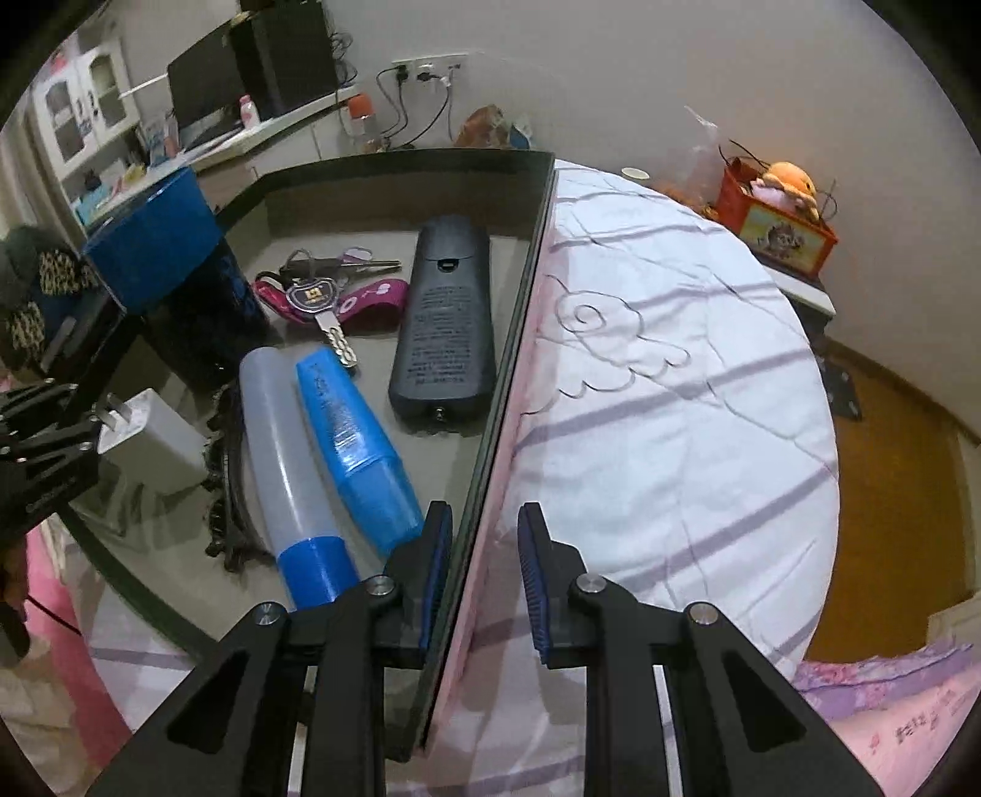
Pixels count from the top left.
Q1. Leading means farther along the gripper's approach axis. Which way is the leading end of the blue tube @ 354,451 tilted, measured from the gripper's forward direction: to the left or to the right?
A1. left

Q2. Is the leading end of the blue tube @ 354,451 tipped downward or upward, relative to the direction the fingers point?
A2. up

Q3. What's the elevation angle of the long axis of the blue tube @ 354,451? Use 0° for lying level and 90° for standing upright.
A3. 4°

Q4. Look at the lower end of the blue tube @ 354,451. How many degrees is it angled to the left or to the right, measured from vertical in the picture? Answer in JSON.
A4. {"direction": "right", "degrees": 27}

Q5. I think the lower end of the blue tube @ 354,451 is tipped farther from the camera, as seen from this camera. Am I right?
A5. no

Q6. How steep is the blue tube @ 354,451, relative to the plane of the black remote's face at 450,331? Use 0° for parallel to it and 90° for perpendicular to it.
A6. 2°

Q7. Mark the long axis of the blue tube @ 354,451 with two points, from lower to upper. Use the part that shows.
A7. 407,546 and 308,353

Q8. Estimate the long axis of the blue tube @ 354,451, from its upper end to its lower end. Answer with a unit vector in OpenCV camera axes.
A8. [0.56, 0.70, -0.44]

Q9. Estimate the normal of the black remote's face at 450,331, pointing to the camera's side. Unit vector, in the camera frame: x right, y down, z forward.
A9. [0.03, -0.52, -0.86]

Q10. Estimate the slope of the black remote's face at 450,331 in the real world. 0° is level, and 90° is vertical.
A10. 6°

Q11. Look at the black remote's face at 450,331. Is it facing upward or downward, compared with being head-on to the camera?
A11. up

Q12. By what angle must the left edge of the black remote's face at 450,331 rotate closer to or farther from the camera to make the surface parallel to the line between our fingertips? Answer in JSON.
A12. {"turn": "farther", "degrees": 1}

